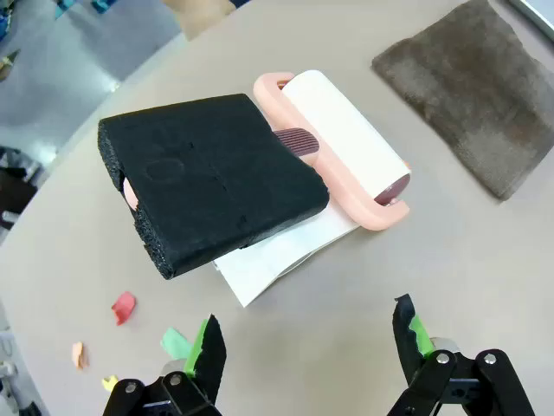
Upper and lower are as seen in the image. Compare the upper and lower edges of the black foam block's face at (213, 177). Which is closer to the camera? Lower
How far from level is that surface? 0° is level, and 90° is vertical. 39 deg
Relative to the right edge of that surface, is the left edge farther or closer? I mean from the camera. Closer
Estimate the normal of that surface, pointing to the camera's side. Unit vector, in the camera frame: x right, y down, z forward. [0.36, -0.52, -0.78]
